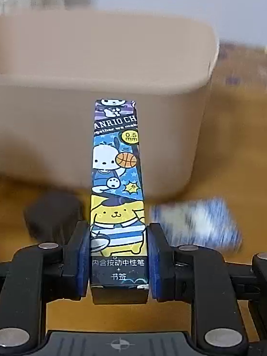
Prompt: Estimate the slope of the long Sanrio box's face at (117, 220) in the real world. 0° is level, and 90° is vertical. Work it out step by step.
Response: Normal (right, down, forward): x=0.01, y=-0.69, z=-0.72
Up: x=0.00, y=-0.75, z=-0.66
Result: 5°.

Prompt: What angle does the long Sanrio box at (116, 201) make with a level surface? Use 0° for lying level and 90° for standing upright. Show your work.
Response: Ends: upper (114, 99); lower (119, 303)
Axis, lower to upper (right, down, forward): x=-0.05, y=-0.73, z=0.69
Up: x=0.00, y=-0.75, z=-0.66
Result: 5°.

